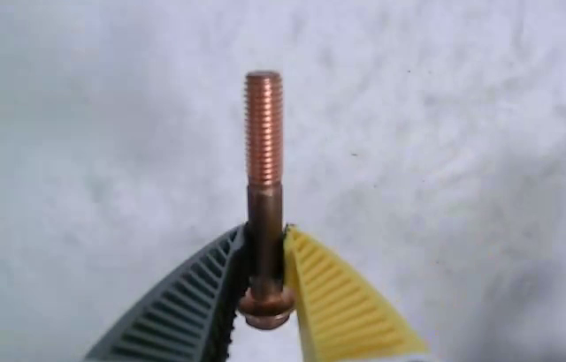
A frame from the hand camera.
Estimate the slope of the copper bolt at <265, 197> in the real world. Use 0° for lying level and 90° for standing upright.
3 degrees
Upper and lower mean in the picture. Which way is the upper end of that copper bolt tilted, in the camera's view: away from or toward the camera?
toward the camera
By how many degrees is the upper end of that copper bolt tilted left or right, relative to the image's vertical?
left by 2 degrees
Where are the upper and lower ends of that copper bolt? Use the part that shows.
<262, 71> and <269, 329>
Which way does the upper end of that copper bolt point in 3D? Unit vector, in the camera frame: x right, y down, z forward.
x=-0.01, y=-0.93, z=-0.38
